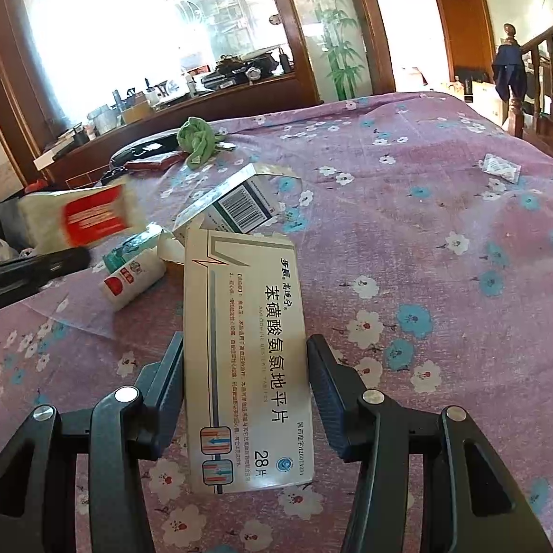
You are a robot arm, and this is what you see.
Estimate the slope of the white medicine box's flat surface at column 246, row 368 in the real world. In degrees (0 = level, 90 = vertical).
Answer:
41°
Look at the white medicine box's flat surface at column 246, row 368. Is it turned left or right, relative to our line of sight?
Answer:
right
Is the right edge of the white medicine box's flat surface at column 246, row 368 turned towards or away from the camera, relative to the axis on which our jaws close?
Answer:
away
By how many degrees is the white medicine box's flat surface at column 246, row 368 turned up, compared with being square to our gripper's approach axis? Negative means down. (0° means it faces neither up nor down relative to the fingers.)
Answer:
41
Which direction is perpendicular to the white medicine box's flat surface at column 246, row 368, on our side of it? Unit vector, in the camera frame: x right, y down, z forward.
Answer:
x=0.38, y=-0.38, z=-0.84
